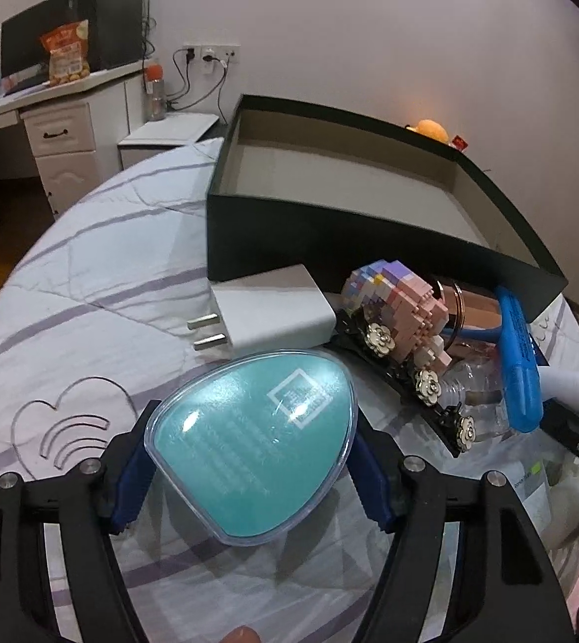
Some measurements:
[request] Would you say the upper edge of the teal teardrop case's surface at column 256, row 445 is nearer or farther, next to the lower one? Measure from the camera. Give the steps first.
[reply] Normal (right, down, forward): (0.15, -0.61, -0.78)
Result: Farther.
